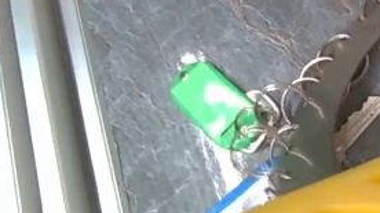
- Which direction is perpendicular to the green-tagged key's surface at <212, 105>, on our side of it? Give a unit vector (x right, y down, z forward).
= x=-0.45, y=-0.17, z=-0.88
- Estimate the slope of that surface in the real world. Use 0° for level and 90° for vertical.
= 1 degree.
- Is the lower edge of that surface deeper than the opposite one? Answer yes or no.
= No.
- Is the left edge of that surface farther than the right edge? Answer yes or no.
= Yes.
